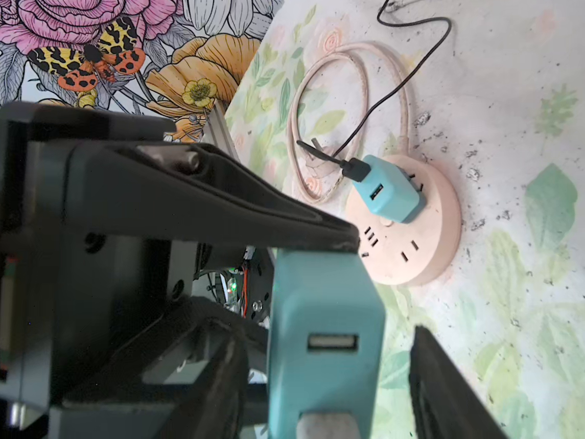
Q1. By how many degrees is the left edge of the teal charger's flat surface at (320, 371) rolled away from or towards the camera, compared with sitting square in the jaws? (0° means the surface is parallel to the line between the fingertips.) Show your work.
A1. Normal (right, down, forward): x=0.03, y=0.27, z=-0.96
Line between the fingertips: x=1.00, y=0.00, z=-0.09
Result: 7 deg towards.

